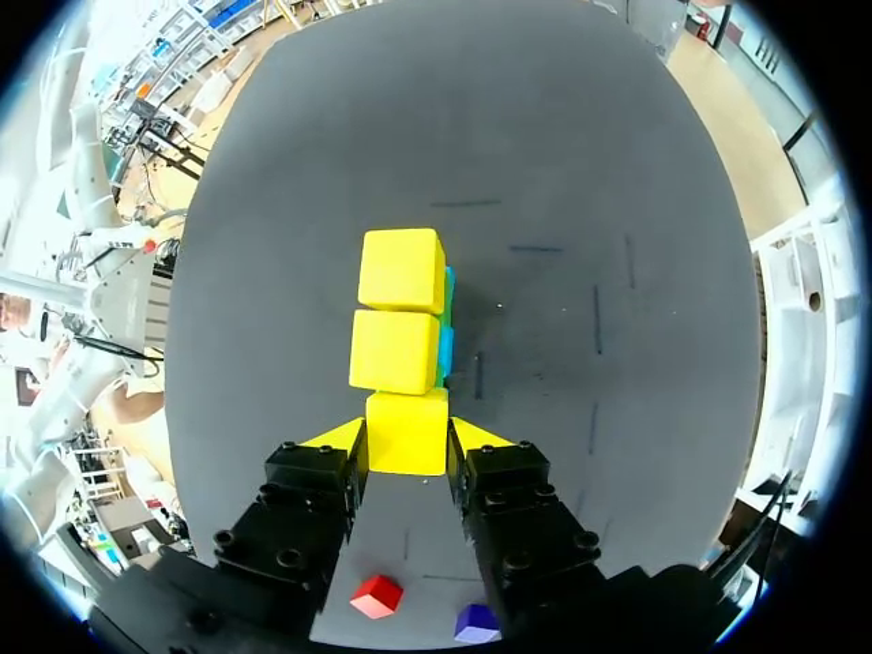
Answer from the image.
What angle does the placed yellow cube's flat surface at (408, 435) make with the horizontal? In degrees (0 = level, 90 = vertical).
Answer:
13 degrees
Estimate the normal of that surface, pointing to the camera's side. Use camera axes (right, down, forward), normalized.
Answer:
(0.04, 0.01, -1.00)
